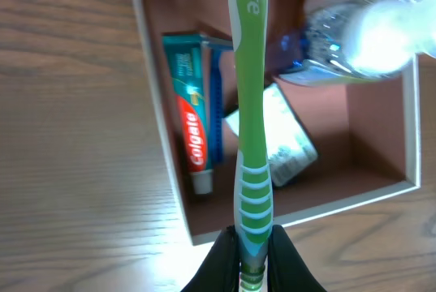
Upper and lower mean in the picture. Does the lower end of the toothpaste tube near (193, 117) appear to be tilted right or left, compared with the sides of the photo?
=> right
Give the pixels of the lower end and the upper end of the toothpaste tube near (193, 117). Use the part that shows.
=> (204, 193) and (181, 35)
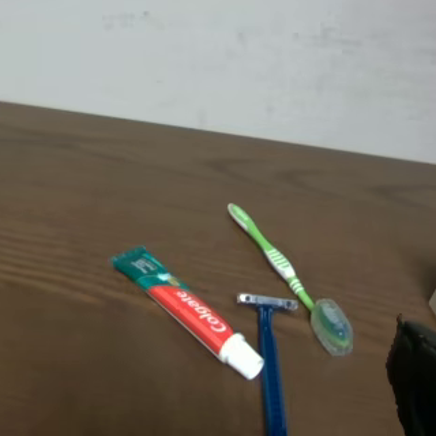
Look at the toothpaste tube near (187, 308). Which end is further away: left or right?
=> the left end
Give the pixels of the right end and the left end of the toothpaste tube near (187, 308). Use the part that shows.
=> (258, 373) and (122, 248)
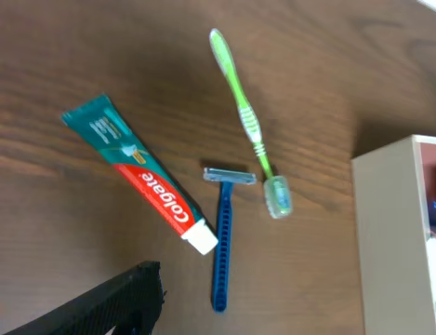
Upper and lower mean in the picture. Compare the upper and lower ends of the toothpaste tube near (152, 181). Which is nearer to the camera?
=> the lower end
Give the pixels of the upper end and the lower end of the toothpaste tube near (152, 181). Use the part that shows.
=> (82, 103) and (212, 248)
